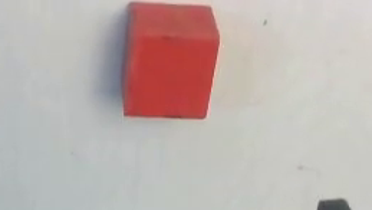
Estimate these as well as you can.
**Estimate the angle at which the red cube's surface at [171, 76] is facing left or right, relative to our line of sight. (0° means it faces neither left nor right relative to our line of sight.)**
6° right

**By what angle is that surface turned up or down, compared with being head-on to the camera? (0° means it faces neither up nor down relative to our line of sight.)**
24° down

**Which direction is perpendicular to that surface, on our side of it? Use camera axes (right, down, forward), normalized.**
(0.10, 0.44, -0.89)

